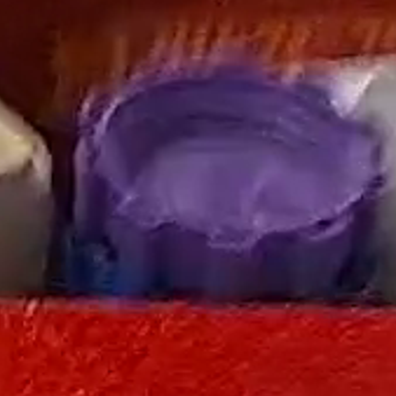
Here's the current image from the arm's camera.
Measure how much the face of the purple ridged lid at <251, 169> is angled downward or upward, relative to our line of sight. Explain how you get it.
Normal (right, down, forward): [0.08, -0.77, -0.64]
Result: up by 51°

